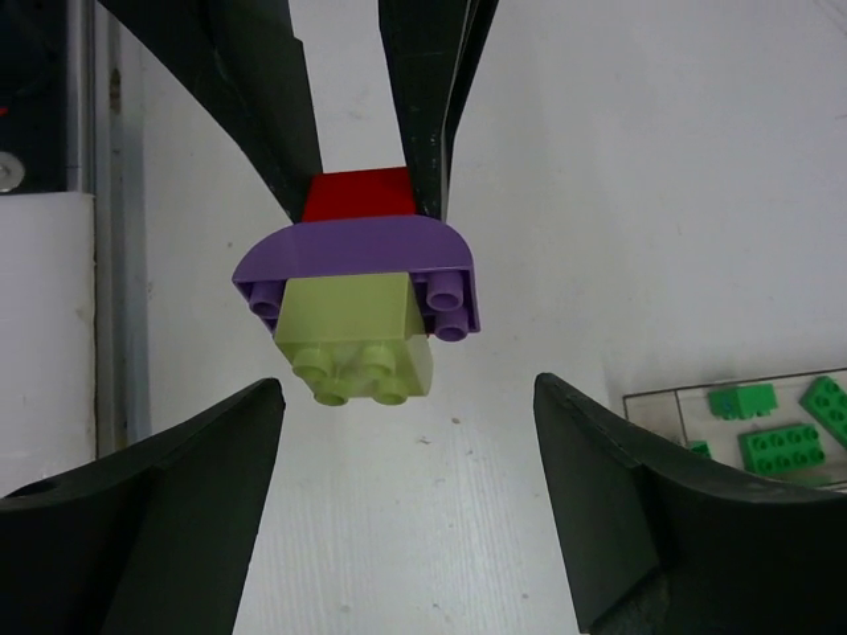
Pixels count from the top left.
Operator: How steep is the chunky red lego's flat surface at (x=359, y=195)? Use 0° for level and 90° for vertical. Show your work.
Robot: Normal (right, down, forward): (-0.13, -0.56, -0.82)
Up: (0.15, -0.21, -0.97)
Result: 27 deg.
